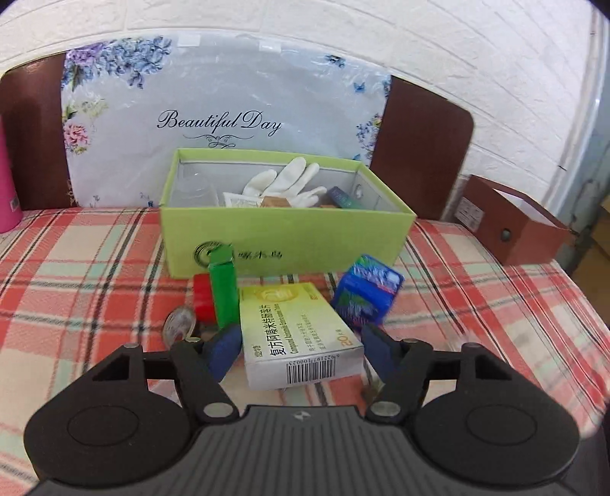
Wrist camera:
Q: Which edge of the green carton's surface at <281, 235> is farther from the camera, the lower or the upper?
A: Lower
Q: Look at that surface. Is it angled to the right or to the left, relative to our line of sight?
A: Right
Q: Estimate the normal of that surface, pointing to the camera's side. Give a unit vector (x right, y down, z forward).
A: [0.27, 0.65, -0.71]
